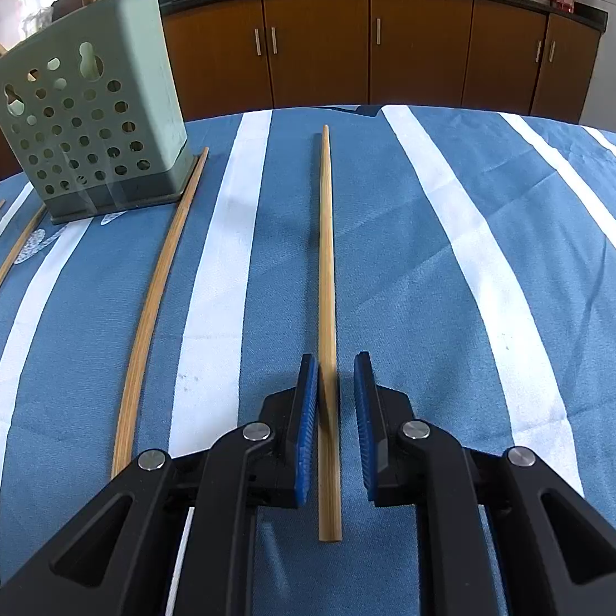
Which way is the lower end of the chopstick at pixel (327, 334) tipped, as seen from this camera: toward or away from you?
Toward

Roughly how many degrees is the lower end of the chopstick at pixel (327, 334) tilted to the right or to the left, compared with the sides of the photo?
1° right

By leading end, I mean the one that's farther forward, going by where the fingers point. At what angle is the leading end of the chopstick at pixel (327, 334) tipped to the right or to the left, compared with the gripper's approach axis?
2° left

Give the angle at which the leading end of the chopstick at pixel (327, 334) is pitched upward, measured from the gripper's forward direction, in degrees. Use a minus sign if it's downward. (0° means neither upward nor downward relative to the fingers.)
35

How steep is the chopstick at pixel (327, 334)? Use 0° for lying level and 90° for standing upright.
1°

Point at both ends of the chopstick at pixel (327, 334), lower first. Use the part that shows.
(331, 541) and (325, 125)

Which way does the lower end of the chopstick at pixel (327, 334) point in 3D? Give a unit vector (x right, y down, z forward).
x=-0.02, y=0.82, z=-0.57

